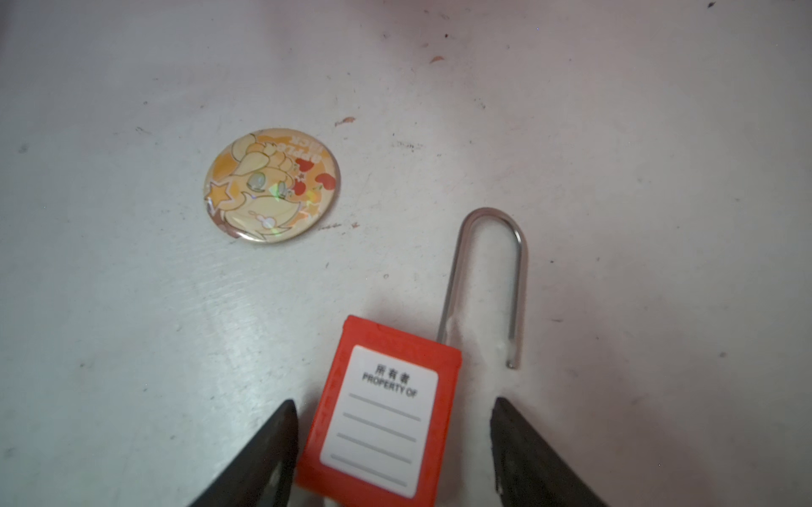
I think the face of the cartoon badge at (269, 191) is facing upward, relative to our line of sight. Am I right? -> yes
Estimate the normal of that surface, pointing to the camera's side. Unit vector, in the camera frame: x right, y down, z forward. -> [0.08, -0.38, -0.92]
